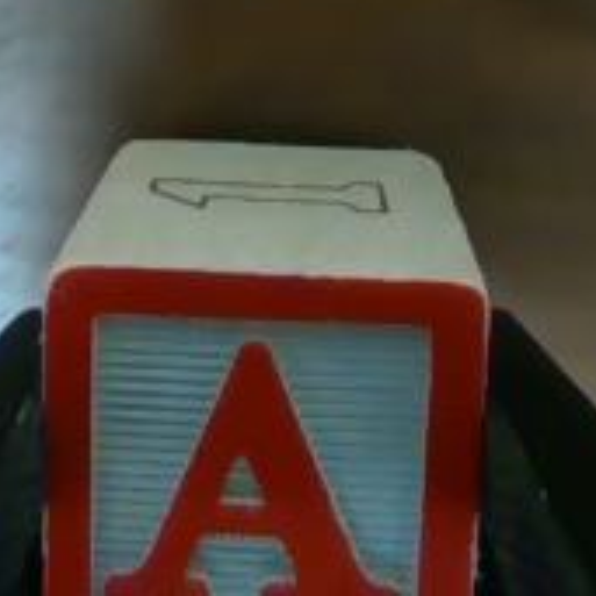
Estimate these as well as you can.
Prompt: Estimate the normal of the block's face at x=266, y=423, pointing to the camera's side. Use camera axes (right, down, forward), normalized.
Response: [0.03, 0.35, -0.94]

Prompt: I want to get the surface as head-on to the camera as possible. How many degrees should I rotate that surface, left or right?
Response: 0°

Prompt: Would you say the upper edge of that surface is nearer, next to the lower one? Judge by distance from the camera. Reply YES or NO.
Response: YES

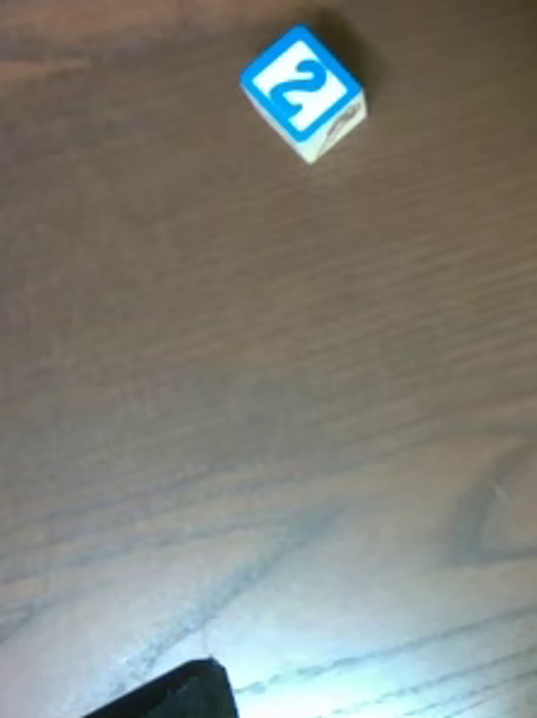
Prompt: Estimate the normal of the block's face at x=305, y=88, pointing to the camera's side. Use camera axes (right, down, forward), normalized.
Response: [-0.19, 0.03, -0.98]

